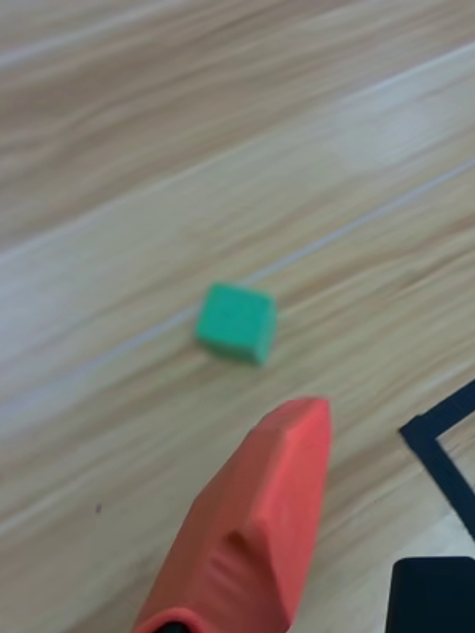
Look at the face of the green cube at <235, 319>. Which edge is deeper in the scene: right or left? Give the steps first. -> Normal (right, down, forward): [-0.16, -0.36, -0.92]
Result: left
